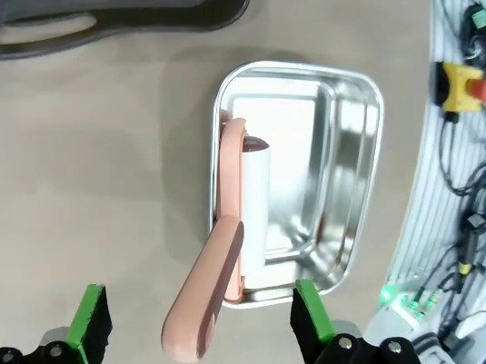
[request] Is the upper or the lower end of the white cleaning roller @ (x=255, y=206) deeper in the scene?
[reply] the lower end
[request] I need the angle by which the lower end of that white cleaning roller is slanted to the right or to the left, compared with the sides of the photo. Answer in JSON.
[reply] {"direction": "left", "degrees": 2}
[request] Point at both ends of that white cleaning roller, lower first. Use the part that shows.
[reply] (x=252, y=275) and (x=256, y=136)
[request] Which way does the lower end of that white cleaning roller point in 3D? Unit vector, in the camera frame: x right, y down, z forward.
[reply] x=-0.01, y=0.94, z=0.34
